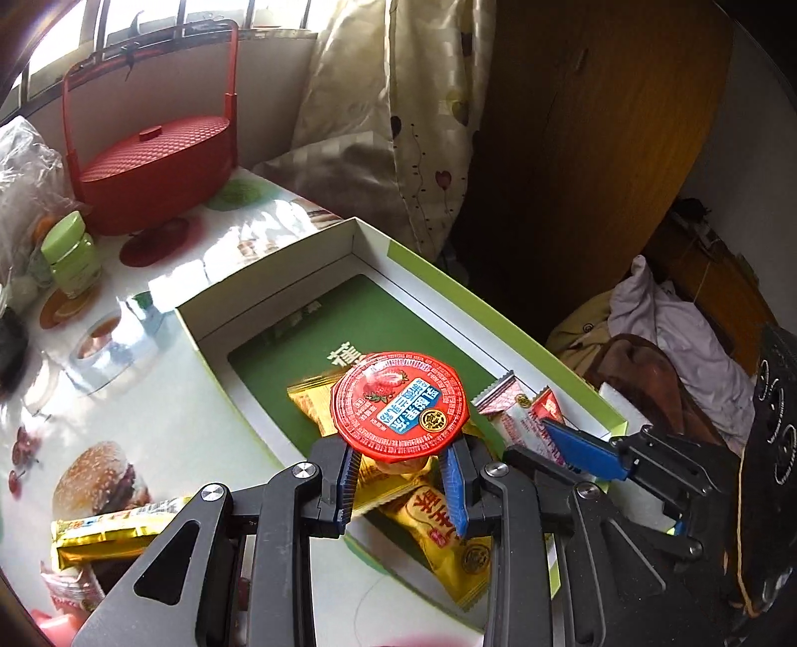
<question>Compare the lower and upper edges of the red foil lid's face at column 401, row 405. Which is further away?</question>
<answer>upper</answer>
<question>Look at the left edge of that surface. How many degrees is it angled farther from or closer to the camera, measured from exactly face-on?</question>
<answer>2° closer</answer>
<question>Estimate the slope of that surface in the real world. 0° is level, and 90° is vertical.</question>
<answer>12°</answer>
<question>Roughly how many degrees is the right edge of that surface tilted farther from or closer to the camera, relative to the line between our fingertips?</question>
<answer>0°</answer>
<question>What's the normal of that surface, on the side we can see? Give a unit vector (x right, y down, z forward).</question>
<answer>(0.02, -0.75, -0.66)</answer>
